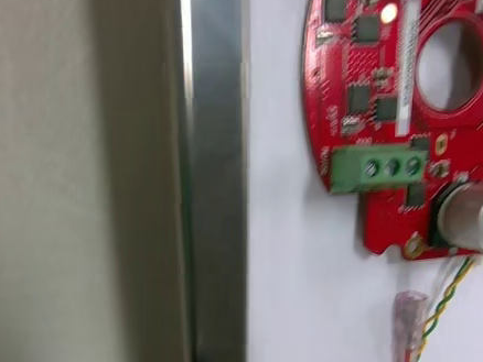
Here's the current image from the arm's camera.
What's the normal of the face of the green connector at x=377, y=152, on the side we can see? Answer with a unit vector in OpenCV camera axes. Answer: x=0.37, y=-0.12, z=-0.92
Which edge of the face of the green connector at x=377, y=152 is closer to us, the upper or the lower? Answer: the lower edge
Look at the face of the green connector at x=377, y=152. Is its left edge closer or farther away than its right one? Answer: closer
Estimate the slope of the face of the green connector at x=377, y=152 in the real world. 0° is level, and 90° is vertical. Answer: 9 degrees
